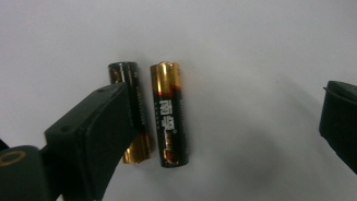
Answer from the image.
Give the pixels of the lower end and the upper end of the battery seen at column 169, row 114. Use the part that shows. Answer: column 174, row 167 and column 164, row 62
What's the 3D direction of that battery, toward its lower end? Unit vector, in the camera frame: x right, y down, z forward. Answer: (0.09, 0.99, 0.05)
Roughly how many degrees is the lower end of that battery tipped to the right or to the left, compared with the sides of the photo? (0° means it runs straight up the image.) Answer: 6° to the right
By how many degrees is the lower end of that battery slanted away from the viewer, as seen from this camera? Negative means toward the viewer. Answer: 6
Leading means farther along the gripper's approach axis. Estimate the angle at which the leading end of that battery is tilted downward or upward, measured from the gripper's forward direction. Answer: 75° upward
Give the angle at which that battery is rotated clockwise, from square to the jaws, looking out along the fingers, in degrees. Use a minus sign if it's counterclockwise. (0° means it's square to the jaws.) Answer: -6
